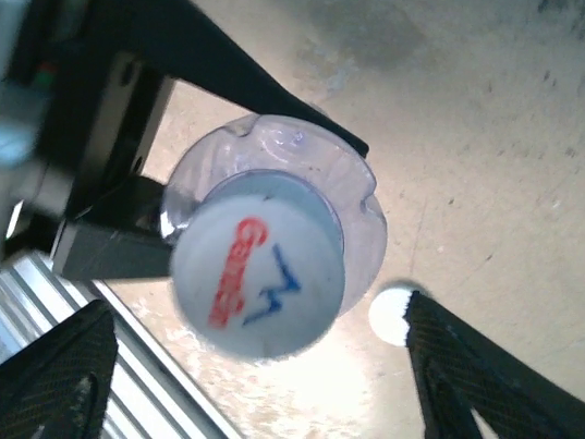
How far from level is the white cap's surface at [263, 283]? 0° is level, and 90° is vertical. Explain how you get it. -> Normal (right, down, forward): x=0.01, y=0.26, z=-0.97
Up: x=-0.24, y=0.08, z=-0.97
Result: 18°
